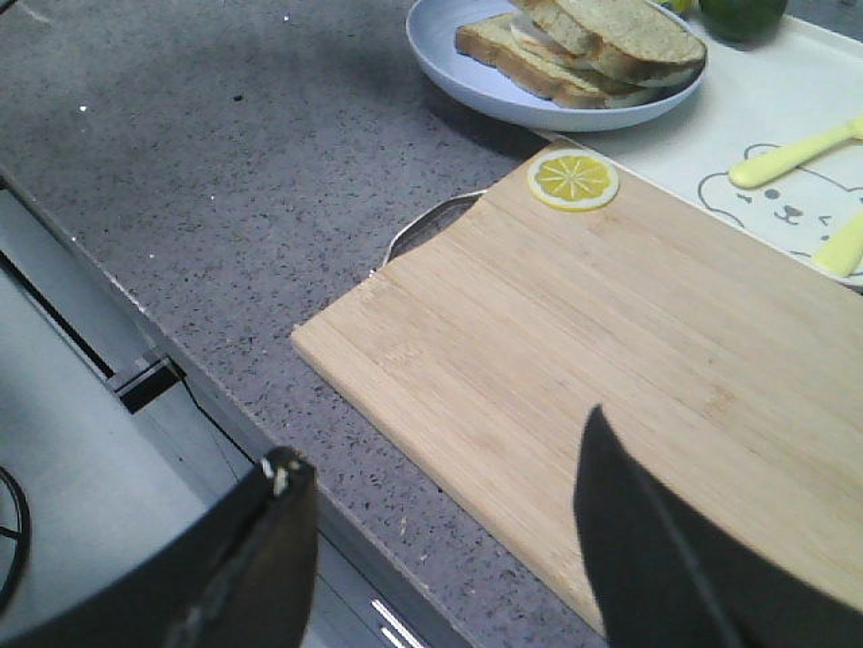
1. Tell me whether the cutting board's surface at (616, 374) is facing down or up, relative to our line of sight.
up
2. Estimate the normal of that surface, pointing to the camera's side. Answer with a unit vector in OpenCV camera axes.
x=-0.01, y=-0.61, z=-0.79
